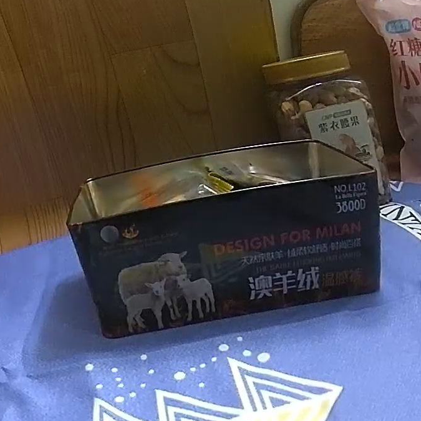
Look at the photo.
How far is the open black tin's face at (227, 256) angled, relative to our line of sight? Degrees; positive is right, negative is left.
11
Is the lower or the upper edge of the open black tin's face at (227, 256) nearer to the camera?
The upper edge
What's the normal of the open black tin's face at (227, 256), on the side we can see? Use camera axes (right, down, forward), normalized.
(0.16, 0.29, -0.94)
